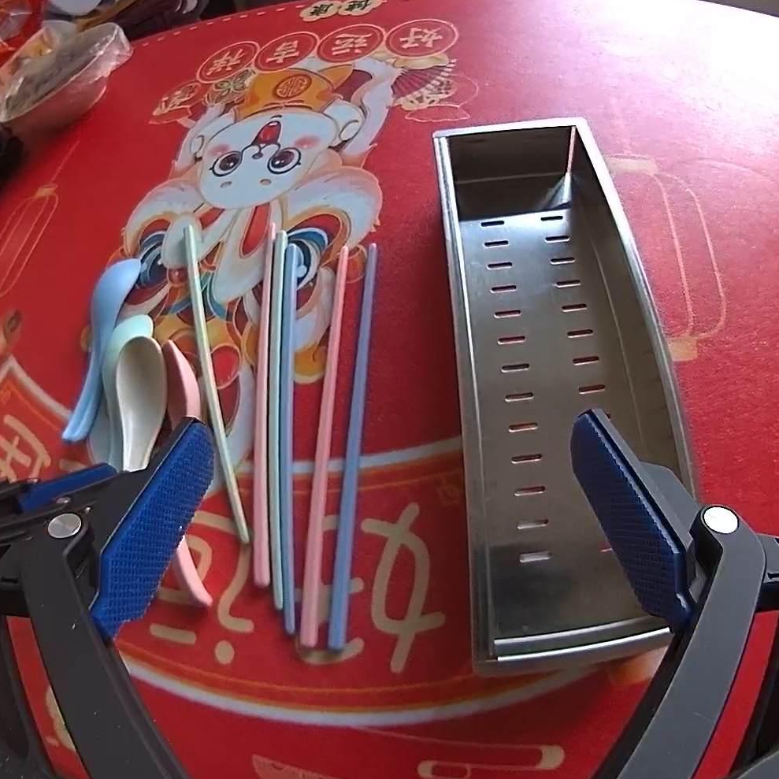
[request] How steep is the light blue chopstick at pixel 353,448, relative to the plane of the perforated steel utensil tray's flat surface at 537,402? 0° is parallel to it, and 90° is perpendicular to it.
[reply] 0 degrees.
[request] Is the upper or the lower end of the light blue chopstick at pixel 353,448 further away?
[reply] The upper end.
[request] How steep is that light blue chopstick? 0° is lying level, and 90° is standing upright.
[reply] 0 degrees.
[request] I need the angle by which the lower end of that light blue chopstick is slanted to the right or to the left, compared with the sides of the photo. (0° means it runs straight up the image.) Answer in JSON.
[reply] {"direction": "left", "degrees": 5}
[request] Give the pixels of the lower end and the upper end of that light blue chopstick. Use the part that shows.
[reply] 336,651 and 373,243
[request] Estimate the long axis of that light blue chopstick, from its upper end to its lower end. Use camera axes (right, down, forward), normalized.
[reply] x=-0.06, y=0.93, z=-0.36
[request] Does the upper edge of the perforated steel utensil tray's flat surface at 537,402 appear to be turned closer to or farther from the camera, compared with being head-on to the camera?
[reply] Farther.
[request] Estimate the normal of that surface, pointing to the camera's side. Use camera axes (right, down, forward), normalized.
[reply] x=-0.18, y=-0.36, z=-0.92
